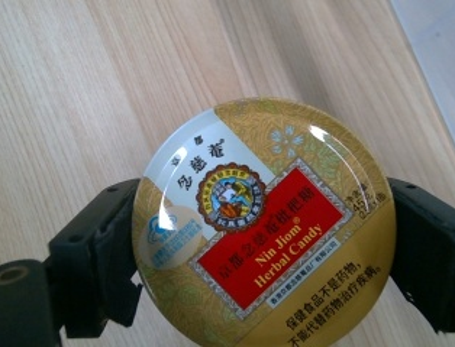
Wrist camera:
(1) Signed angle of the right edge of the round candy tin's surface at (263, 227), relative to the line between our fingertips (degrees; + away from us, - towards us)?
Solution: -1
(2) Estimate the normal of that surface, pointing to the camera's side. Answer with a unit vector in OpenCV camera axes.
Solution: [-0.02, 0.02, -1.00]
